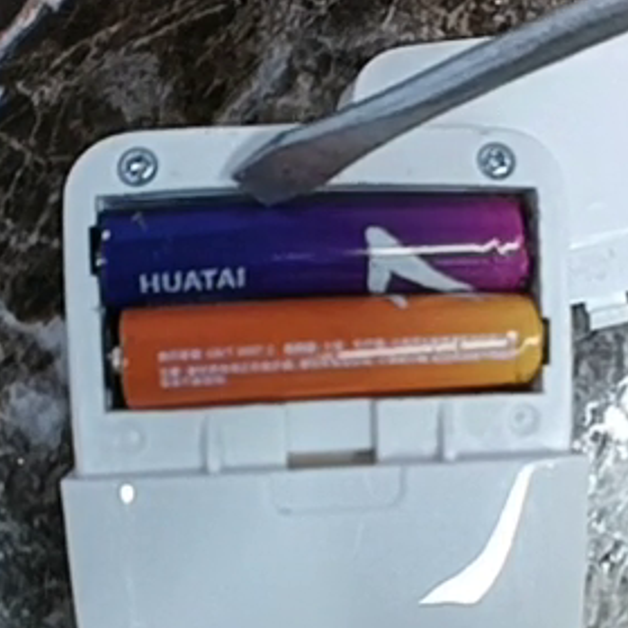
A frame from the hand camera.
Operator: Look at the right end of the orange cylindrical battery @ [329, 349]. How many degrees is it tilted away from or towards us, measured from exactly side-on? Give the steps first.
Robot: Ends: right [544, 342]; left [115, 361]
Axis, left to right (right, down, forward): (0.99, -0.04, 0.10)
Result: 7° away from us.
